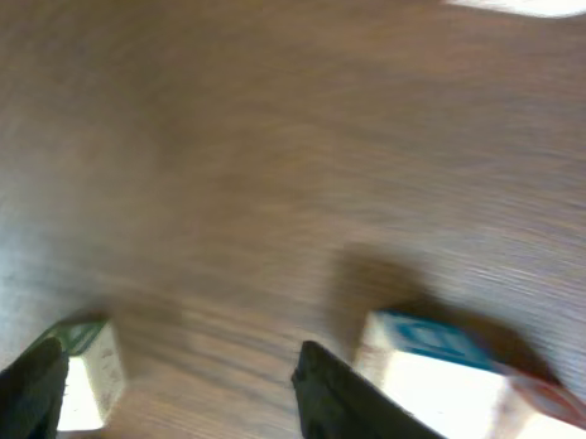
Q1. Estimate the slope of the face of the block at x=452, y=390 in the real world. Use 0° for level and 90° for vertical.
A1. 6°.

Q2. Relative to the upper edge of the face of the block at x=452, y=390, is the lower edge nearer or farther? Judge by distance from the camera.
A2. Farther.

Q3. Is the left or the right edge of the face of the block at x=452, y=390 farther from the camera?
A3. Right.

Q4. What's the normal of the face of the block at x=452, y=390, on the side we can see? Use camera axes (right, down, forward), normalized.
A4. x=0.10, y=0.13, z=-0.99

